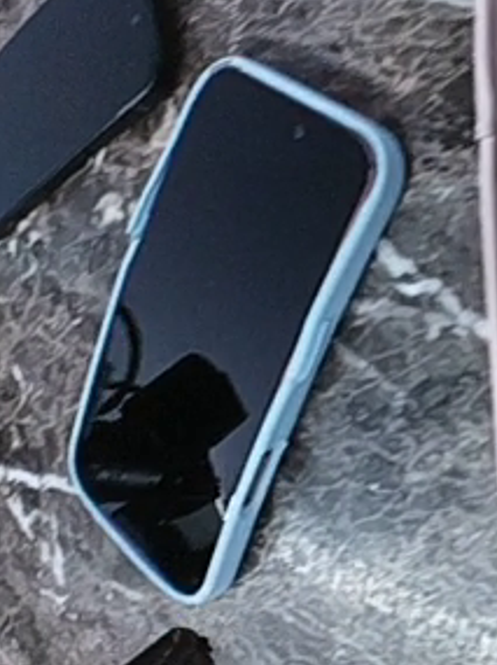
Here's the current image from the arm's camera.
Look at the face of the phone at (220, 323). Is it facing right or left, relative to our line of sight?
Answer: Left.
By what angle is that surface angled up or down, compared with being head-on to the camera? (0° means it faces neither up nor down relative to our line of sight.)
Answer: Down by 1°.
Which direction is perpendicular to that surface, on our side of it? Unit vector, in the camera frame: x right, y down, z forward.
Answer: [-0.67, 0.02, -0.74]
